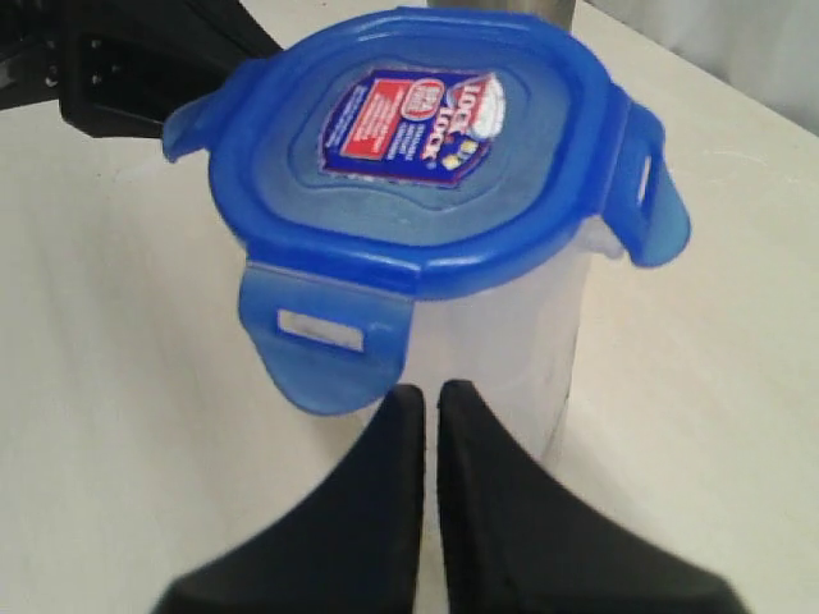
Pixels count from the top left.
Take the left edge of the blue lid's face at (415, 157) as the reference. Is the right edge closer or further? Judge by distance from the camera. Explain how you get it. Normal (right, down, forward): x=-0.14, y=-0.58, z=-0.80
Result: Closer
